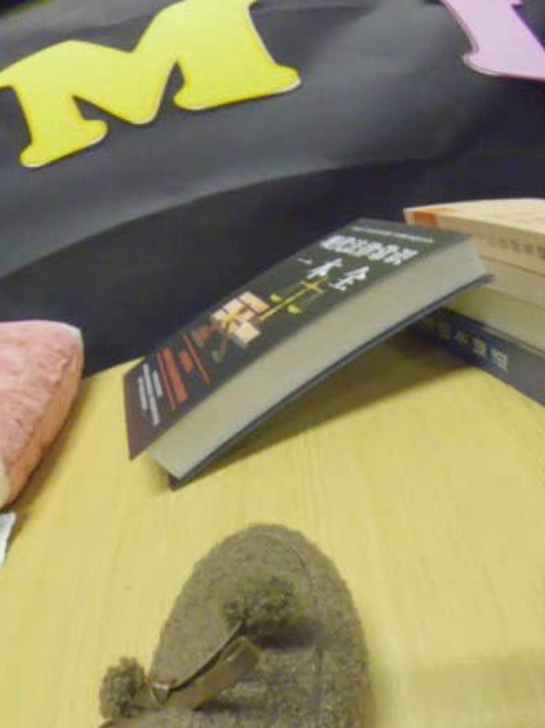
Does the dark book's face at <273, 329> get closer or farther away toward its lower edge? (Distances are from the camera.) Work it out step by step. Normal (right, down, forward): [-0.58, -0.68, -0.45]
Result: Closer.
